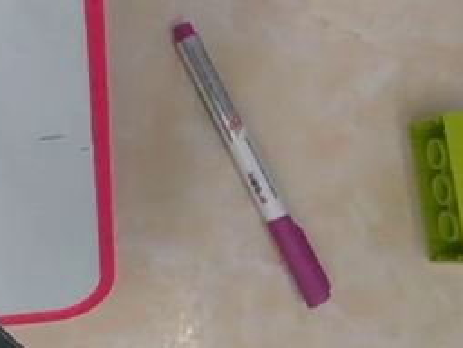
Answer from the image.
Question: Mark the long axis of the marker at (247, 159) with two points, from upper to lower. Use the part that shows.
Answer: (176, 24) and (322, 304)

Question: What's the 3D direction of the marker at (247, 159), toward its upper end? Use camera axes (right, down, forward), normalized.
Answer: [-0.43, -0.90, -0.01]

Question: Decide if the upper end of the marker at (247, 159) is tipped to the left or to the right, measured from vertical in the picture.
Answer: Left.

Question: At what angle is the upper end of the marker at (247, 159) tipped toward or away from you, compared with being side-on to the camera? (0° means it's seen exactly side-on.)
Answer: 0°.

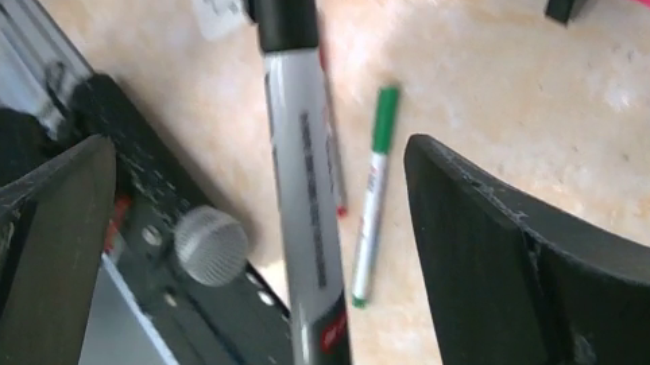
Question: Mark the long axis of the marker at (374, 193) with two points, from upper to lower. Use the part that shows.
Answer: (389, 85) and (358, 308)

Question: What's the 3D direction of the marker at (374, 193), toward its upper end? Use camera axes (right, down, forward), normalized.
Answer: [0.14, -0.96, -0.24]

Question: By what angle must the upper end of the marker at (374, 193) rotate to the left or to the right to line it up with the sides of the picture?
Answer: Turn it left by 8°.

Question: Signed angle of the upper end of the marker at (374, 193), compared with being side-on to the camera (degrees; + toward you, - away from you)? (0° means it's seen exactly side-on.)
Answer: 14

